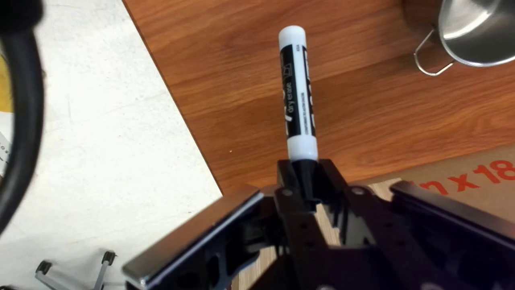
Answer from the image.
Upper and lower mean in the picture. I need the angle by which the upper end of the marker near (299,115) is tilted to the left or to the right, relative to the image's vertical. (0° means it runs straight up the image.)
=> To the left by 5 deg.
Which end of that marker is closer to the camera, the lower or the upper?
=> The lower end.
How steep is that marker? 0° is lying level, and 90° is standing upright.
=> 50 deg.
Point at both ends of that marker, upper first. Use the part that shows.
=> (292,25) and (306,200)
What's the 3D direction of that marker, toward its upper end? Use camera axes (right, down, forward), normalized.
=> (-0.04, -0.96, 0.28)
